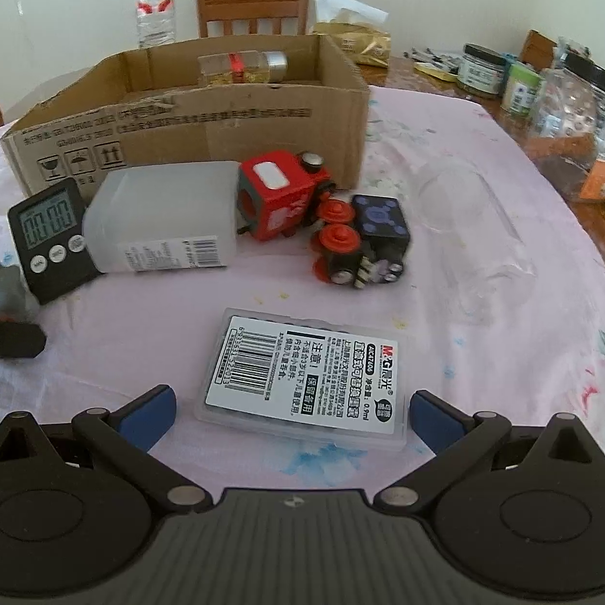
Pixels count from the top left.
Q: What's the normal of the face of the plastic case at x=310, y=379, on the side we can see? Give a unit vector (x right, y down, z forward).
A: (0.05, -0.59, -0.81)
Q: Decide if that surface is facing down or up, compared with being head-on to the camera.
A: Up
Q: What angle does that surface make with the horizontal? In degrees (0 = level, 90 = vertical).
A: 1°
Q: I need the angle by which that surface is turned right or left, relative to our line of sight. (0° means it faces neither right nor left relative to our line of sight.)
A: Right by 5°
